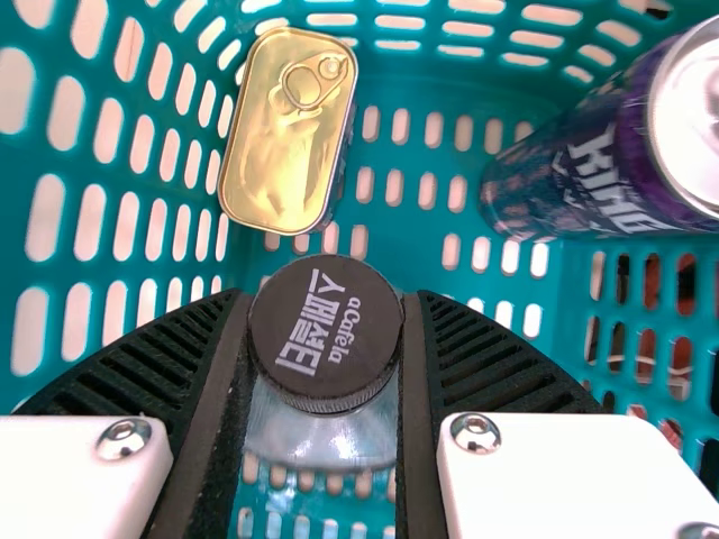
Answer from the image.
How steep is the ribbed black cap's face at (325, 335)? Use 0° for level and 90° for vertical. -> 26 deg
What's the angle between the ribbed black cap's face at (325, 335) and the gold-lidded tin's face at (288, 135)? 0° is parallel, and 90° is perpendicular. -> 25 deg
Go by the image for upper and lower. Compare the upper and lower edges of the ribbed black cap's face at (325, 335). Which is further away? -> upper
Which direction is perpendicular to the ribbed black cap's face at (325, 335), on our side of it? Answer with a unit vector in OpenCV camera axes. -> x=0.02, y=-0.39, z=-0.92
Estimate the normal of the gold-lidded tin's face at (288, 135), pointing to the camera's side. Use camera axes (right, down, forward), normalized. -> x=-0.04, y=0.04, z=-1.00
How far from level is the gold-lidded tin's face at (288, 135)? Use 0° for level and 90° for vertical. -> 1 deg
